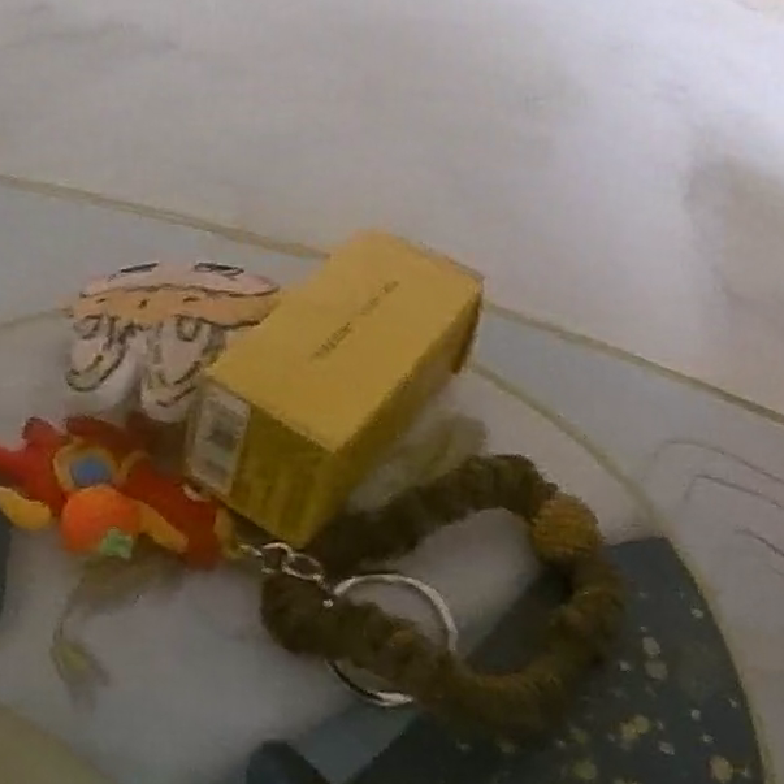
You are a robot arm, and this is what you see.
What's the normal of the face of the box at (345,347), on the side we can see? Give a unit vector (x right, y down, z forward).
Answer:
x=0.26, y=-0.69, z=-0.67
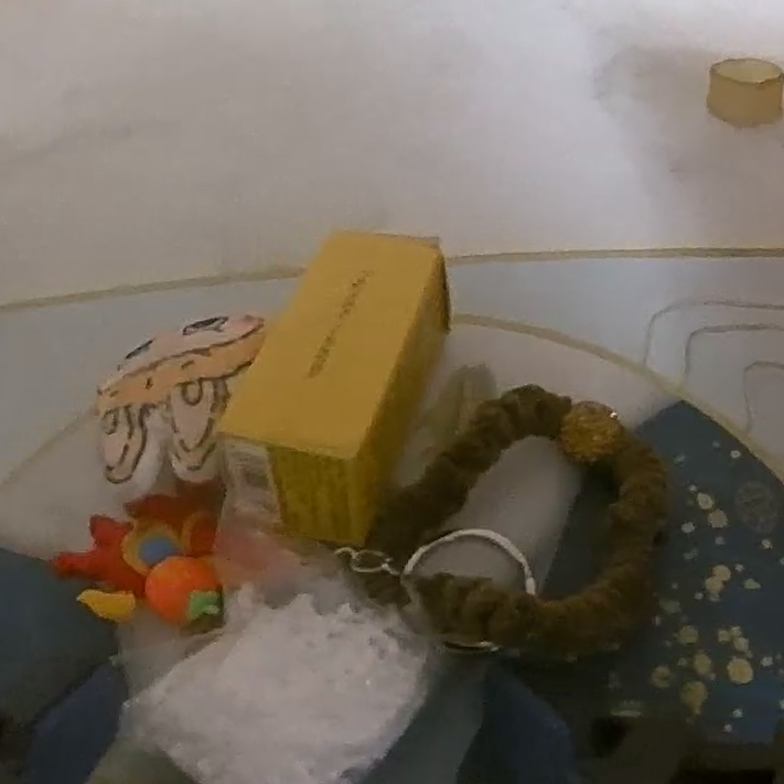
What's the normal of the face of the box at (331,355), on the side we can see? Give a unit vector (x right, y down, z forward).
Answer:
x=-0.04, y=-0.69, z=-0.73
